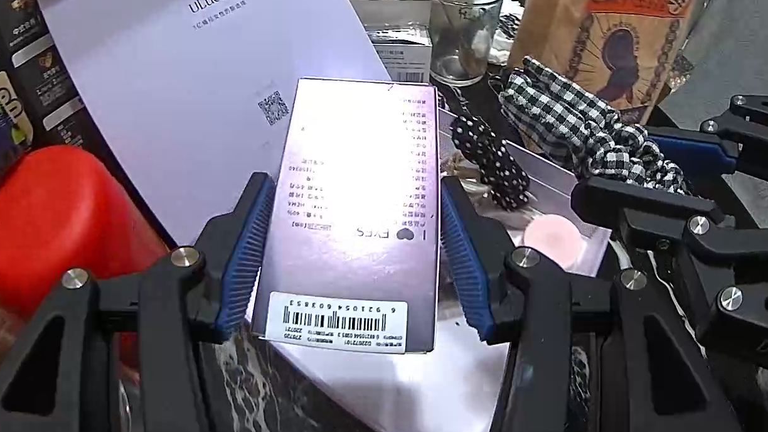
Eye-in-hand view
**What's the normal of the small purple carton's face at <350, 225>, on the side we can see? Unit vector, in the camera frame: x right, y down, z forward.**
(0.07, -0.27, -0.96)

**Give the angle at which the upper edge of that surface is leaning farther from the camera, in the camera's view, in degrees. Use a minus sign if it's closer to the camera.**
14

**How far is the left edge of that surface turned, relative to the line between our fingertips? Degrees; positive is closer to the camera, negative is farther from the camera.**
-1

